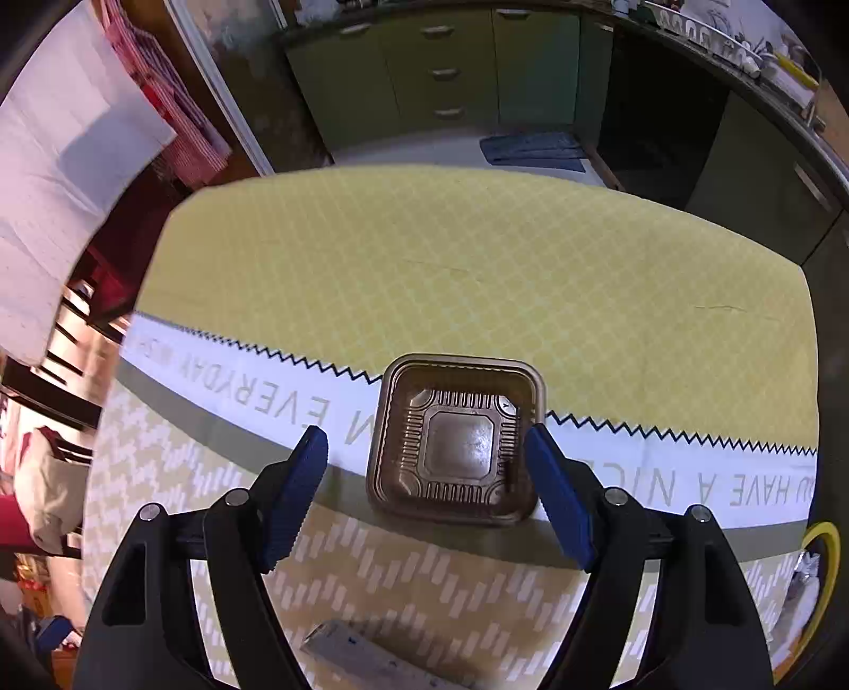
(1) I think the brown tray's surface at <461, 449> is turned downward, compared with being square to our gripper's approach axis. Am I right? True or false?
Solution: false
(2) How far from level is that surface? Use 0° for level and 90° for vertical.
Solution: 2°
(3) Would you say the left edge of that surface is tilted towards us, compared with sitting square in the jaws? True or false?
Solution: false
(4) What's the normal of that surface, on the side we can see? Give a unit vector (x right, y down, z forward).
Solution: [-0.17, -0.37, -0.91]
